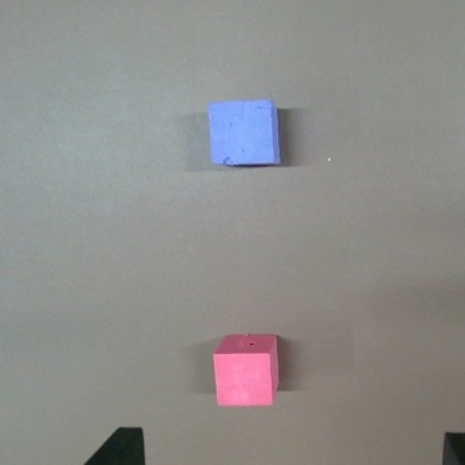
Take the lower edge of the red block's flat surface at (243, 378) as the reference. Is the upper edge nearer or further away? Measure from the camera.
nearer

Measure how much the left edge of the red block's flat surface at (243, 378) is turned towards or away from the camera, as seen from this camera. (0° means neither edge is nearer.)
11 degrees away from the camera

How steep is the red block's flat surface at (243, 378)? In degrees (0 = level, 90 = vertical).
1 degree

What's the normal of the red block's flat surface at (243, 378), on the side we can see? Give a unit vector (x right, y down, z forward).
[-0.21, 0.12, -0.97]

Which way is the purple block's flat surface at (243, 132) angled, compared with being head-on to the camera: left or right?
left

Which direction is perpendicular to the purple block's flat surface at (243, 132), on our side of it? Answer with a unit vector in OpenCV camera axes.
[-0.20, 0.14, -0.97]

